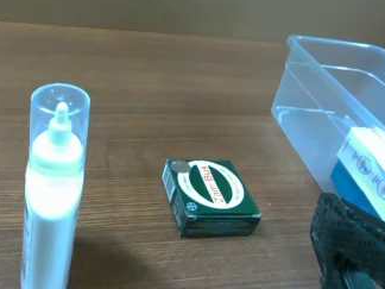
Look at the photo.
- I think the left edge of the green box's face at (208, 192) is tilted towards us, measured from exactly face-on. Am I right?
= Yes.
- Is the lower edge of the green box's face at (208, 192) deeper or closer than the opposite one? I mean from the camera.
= Closer.
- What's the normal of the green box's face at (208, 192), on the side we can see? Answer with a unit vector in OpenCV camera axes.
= x=0.25, y=-0.77, z=-0.59
